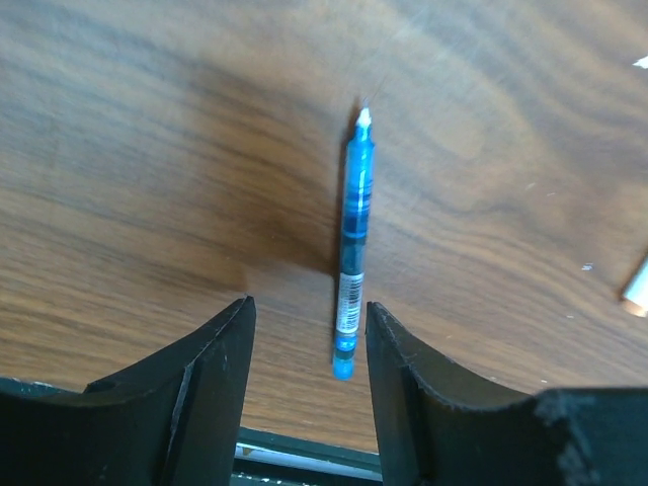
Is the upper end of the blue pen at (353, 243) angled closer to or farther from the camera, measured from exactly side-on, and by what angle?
Closer to the camera by 31 deg

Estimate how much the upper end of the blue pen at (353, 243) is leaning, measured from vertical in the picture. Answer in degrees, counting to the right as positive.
5

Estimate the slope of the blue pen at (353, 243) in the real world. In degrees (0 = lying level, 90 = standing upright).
2 deg

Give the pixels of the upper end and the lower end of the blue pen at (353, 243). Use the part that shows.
(365, 106) and (341, 379)

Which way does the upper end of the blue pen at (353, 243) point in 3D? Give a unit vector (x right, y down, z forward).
(0.04, -0.88, -0.47)

